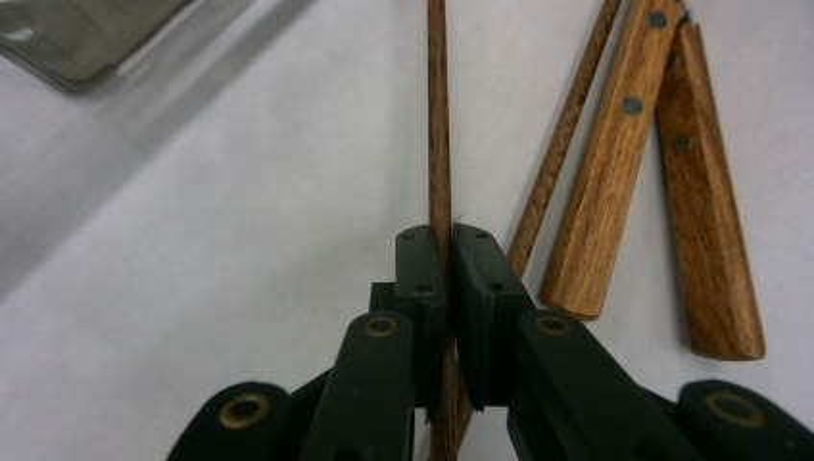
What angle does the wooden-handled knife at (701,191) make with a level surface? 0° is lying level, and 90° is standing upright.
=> 1°.
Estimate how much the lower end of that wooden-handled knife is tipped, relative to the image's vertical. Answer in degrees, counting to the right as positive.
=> 9
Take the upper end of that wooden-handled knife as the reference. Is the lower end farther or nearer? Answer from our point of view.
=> Nearer.
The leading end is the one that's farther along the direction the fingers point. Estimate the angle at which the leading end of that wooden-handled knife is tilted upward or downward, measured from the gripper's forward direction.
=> Up by 63°.
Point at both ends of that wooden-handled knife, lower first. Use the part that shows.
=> (728,358) and (673,25)
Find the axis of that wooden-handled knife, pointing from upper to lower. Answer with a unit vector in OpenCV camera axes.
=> (0.04, 0.98, -0.17)
